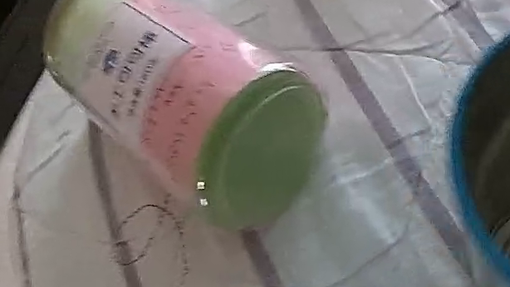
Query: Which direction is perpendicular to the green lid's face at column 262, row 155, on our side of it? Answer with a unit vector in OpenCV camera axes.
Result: x=0.68, y=0.42, z=-0.60
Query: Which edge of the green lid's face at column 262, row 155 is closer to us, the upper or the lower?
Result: The upper edge
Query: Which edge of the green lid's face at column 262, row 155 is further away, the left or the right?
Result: The right edge
